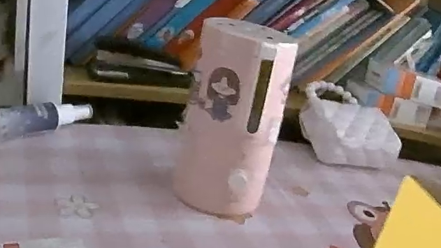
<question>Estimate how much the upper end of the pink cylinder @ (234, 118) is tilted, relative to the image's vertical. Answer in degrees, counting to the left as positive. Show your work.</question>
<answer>Ends: upper (251, 23); lower (214, 214)
Result: -11</answer>
